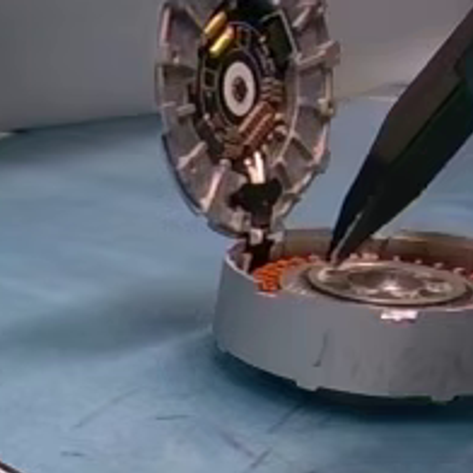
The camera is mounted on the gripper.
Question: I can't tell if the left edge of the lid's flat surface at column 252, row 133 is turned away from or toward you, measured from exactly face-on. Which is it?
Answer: Toward.

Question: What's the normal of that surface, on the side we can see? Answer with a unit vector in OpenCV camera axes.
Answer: (0.22, -0.04, -0.98)

